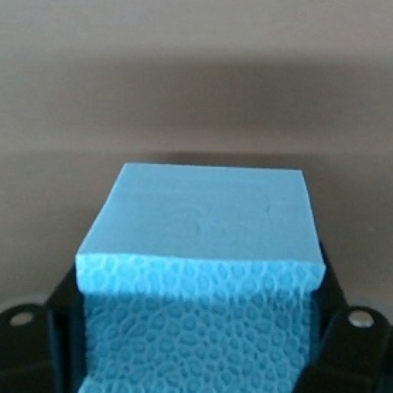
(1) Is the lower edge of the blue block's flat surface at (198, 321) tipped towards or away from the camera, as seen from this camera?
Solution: Away
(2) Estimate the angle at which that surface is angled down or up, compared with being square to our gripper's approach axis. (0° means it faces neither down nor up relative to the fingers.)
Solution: 1° down
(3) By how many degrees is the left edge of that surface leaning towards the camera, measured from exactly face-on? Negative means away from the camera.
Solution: -1
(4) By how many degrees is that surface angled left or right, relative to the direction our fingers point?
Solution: 3° right
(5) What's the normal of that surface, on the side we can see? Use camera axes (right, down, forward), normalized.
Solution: x=-0.02, y=0.34, z=-0.94
